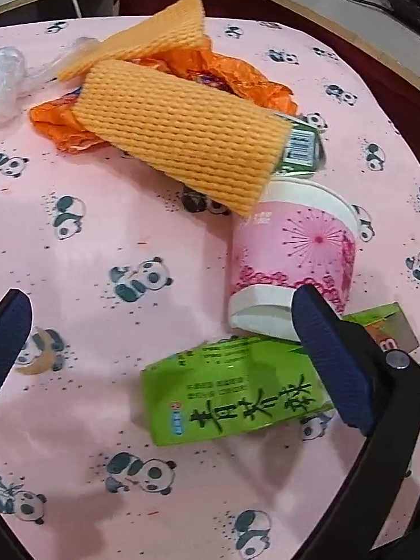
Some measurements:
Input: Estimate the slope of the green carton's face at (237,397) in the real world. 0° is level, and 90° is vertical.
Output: 17 degrees
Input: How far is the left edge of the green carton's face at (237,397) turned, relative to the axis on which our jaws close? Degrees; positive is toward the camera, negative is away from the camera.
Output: -1
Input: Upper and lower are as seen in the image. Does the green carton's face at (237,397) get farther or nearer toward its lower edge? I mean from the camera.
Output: nearer
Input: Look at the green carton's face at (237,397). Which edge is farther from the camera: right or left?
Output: the right edge
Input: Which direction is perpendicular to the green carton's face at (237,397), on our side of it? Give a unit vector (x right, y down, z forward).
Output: (0.09, -0.62, -0.78)
